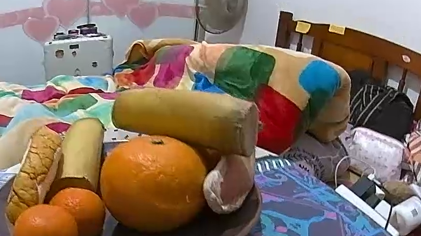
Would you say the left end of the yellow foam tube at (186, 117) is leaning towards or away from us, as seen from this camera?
away
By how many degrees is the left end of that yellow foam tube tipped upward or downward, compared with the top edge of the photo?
up by 11°
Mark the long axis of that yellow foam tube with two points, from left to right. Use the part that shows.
(113, 106) and (258, 134)
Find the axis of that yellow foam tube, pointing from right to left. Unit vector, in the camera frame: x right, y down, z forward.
(-0.83, -0.17, 0.53)
